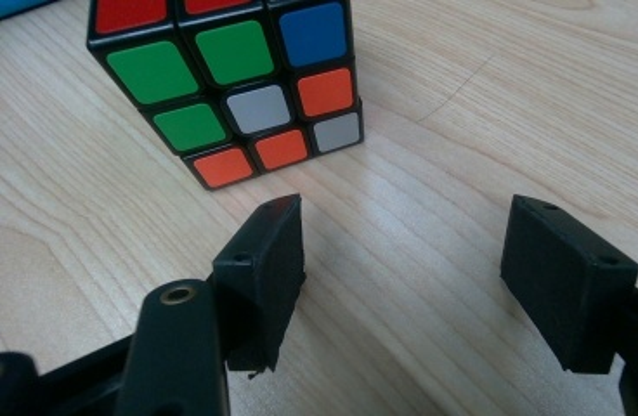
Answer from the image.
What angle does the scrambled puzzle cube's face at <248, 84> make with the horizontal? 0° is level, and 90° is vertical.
88 degrees
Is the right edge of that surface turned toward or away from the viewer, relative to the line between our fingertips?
Away
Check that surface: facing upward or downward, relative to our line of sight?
Down
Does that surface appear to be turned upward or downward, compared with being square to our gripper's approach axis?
Down
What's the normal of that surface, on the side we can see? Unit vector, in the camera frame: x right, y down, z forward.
[0.26, 0.81, -0.54]
